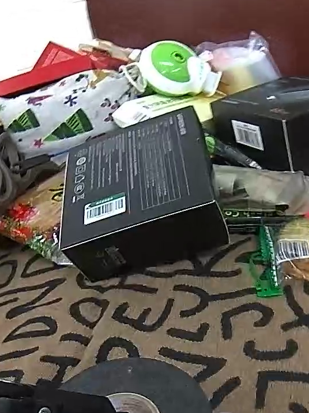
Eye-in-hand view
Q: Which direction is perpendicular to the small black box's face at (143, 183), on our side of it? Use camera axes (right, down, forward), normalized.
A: x=-0.35, y=-0.62, z=-0.70
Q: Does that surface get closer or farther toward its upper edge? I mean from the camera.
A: Farther.
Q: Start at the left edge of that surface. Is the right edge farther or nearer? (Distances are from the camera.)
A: Nearer.
